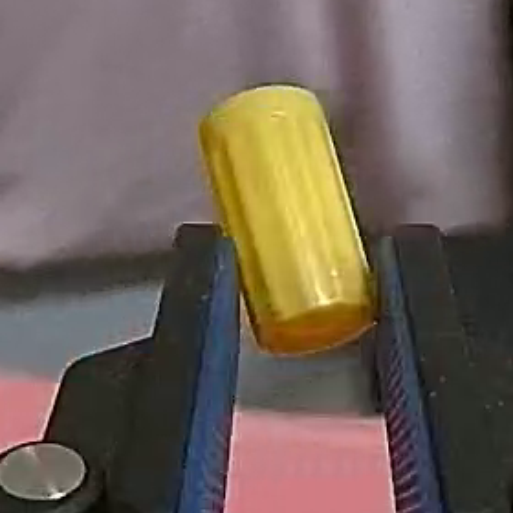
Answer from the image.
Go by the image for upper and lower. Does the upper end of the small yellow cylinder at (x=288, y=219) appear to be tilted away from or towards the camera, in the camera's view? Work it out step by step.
Ends: upper (x=255, y=88); lower (x=322, y=350)
Axis, lower to upper (right, down, forward): [-0.22, -0.91, 0.35]
Result: Away from the camera
